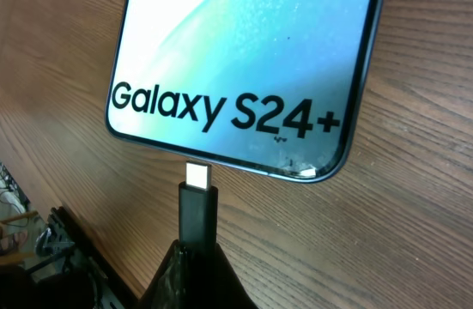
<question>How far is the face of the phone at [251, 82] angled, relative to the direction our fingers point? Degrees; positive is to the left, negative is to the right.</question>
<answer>32</answer>
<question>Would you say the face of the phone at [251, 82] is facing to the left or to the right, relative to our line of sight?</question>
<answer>left</answer>
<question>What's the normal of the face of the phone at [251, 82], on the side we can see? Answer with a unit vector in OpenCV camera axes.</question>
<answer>x=-0.38, y=-0.05, z=-0.92</answer>
